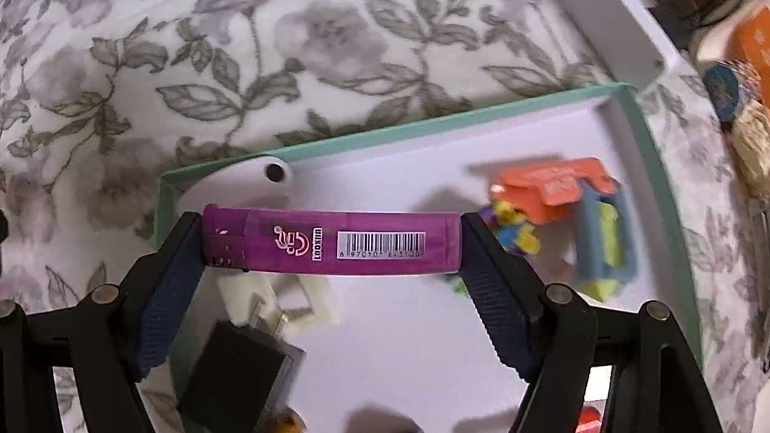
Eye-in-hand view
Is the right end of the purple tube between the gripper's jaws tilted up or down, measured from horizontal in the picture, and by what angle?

down by 2 degrees

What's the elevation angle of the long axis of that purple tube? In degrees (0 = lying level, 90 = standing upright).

3 degrees

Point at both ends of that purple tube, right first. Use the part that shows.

(460, 243) and (200, 236)

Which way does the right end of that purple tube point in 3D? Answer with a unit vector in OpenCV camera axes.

x=0.99, y=0.01, z=0.15

